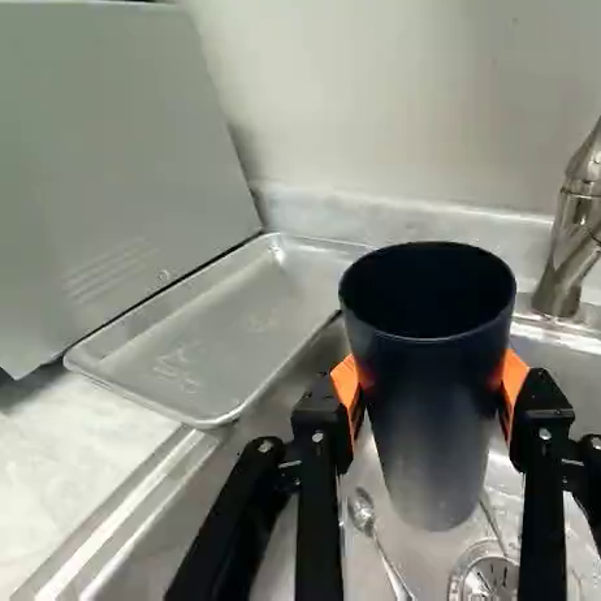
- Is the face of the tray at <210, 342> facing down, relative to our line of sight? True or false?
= false
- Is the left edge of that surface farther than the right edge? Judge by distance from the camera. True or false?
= true
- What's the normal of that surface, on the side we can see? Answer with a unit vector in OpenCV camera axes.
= [-0.23, -0.78, -0.59]
